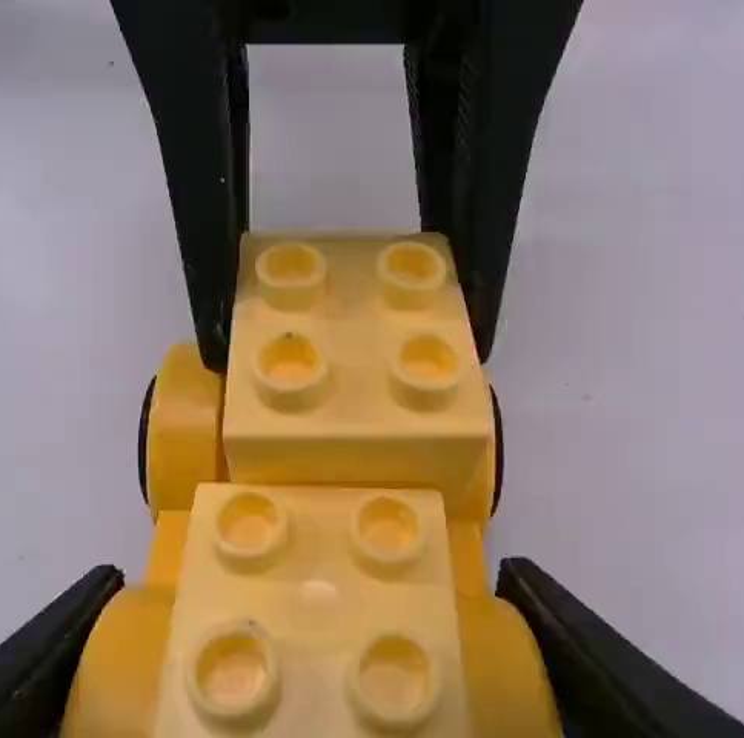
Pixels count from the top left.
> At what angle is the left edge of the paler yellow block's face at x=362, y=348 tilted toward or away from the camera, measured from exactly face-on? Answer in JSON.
{"direction": "toward", "degrees": 5}
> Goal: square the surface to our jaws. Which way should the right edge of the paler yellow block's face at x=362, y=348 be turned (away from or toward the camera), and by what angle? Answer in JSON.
{"turn": "toward", "degrees": 1}
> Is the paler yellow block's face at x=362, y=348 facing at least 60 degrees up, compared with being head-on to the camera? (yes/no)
No.
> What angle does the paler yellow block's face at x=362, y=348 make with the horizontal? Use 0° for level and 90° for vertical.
8 degrees.
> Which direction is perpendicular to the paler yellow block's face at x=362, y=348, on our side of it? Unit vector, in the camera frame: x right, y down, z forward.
(0.08, -0.57, -0.82)
